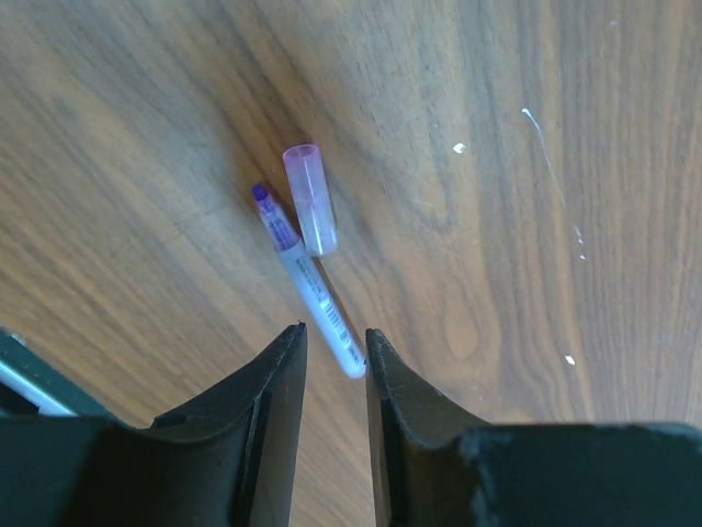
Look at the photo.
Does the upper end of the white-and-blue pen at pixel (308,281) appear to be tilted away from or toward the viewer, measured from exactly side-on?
Toward the viewer
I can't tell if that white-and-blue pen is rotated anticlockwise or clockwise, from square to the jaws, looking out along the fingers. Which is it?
Anticlockwise
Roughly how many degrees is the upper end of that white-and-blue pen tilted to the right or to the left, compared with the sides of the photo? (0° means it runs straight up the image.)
To the left by 28 deg
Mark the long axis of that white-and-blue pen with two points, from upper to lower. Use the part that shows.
(257,184) and (359,377)
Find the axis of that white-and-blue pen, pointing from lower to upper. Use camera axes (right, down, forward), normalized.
[-0.33, -0.76, -0.56]
